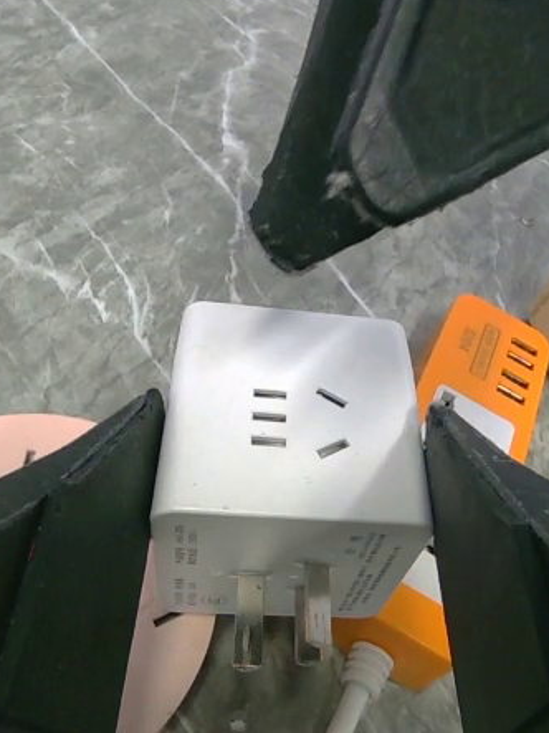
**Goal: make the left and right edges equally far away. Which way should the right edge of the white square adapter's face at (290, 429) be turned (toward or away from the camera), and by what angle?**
Turn it 7° toward the camera

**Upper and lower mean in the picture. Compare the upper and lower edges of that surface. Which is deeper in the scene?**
The upper edge

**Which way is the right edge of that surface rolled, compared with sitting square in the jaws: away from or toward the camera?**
Away from the camera

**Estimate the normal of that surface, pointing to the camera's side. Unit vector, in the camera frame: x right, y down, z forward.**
[0.09, -0.59, -0.80]

